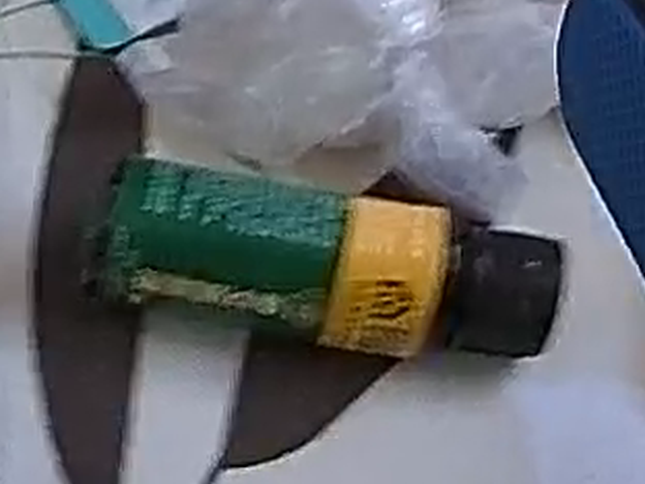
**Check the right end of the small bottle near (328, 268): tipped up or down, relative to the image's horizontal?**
down

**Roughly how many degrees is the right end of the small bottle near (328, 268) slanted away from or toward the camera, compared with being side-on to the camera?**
8° away

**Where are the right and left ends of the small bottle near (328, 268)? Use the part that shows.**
(558, 309) and (100, 214)

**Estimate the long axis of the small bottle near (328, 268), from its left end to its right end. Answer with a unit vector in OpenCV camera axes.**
x=0.97, y=0.23, z=0.12

